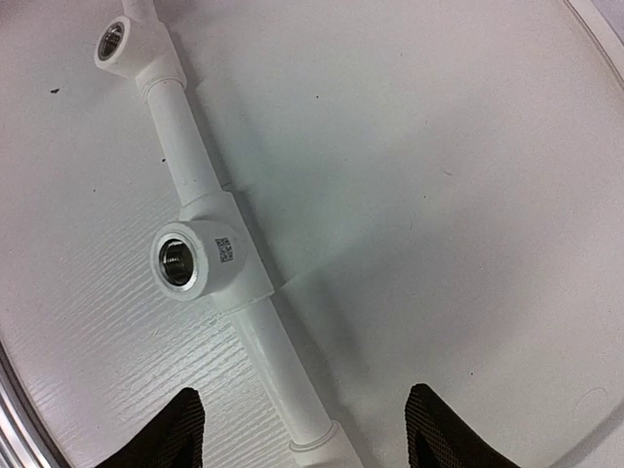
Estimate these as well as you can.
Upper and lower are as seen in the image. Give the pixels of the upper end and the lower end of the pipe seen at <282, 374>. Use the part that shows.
<249, 306> and <318, 440>
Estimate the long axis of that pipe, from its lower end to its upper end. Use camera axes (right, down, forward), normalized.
(-0.43, -0.89, 0.11)
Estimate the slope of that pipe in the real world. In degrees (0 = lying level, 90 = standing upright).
0°
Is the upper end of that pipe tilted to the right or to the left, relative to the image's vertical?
left
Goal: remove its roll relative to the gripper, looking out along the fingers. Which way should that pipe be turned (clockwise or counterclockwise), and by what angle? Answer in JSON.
{"turn": "CW", "degrees": 29}
